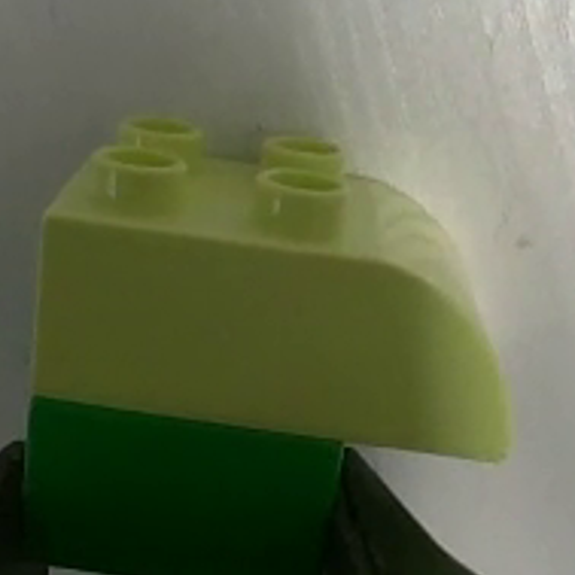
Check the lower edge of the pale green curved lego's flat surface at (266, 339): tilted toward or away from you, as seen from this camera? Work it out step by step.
Normal (right, down, forward): [-0.02, 0.29, -0.96]
Result: away
